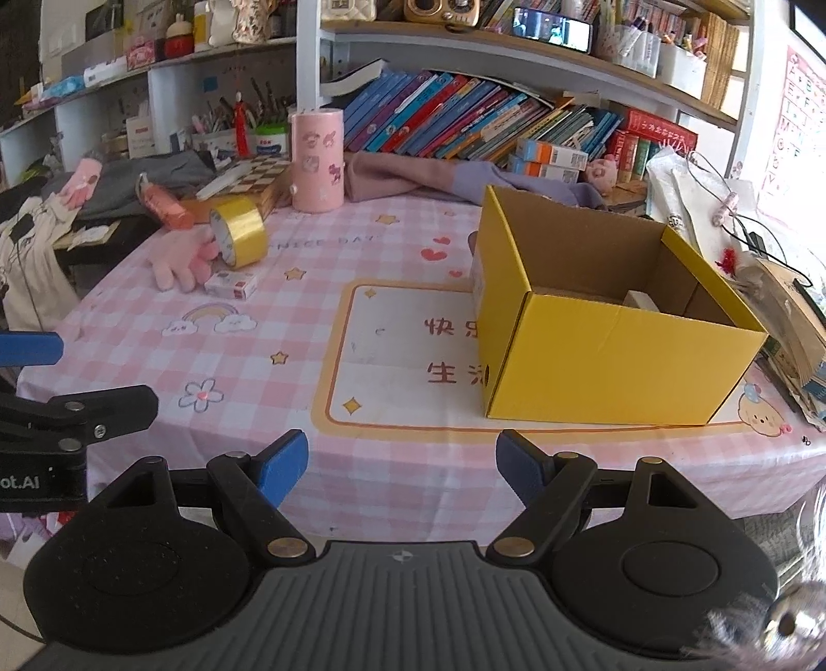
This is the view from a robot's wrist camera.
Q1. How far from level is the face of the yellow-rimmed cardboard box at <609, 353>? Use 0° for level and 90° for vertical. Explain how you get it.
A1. Normal (right, down, forward): (-0.06, 0.64, -0.76)
Up: (0.08, -0.77, -0.64)
Result: 89 degrees

